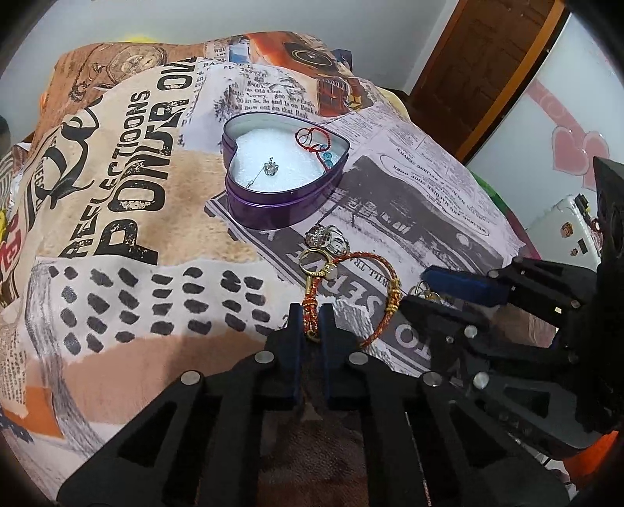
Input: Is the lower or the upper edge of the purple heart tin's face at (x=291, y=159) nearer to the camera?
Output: Lower.
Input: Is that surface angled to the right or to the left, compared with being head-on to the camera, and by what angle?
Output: Right by 6°.
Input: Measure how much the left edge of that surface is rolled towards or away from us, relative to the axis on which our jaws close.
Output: Towards by 7°.
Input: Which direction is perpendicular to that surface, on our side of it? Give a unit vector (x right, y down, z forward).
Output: x=0.13, y=-0.49, z=-0.86
